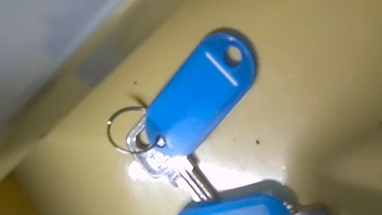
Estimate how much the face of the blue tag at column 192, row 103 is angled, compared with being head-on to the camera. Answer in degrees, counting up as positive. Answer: -18
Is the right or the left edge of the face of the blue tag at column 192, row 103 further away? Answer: left
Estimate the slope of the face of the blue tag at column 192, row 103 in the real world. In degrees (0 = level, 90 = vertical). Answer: 2°
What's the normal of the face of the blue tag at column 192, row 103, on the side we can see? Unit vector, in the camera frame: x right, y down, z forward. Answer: (-0.50, 0.27, -0.82)
